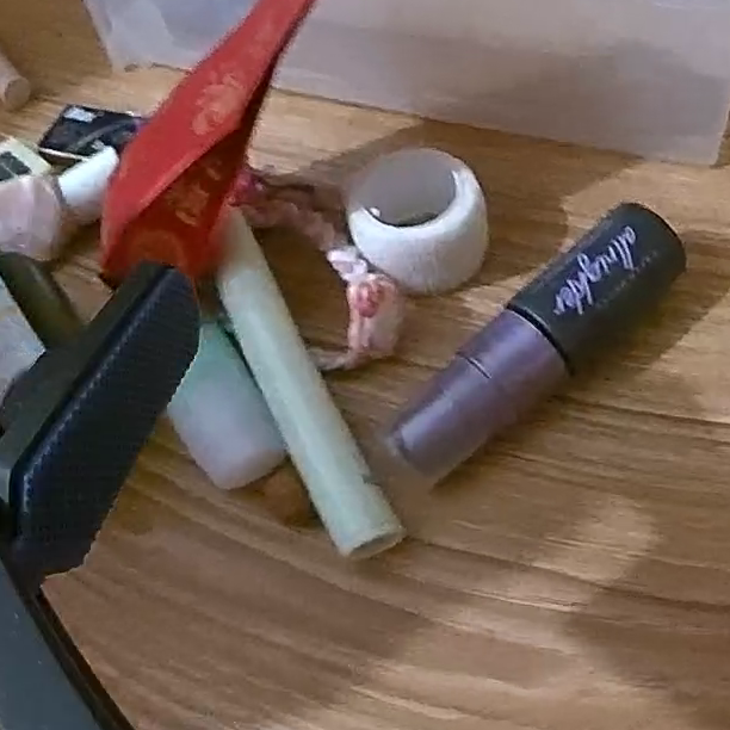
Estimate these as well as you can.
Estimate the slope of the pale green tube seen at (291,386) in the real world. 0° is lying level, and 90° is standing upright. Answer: 3°
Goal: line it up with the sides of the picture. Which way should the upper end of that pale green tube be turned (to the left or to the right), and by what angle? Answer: turn it 25° right
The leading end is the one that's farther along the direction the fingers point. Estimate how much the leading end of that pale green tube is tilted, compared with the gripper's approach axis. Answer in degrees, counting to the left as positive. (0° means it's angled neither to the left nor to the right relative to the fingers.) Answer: 34
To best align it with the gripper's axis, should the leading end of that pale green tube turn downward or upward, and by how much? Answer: turn it 25° down
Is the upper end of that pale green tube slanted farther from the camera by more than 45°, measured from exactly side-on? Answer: no
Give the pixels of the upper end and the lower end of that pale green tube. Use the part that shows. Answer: (218,212) and (378,552)
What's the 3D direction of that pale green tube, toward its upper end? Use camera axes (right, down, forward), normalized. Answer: x=-0.41, y=-0.78, z=0.47
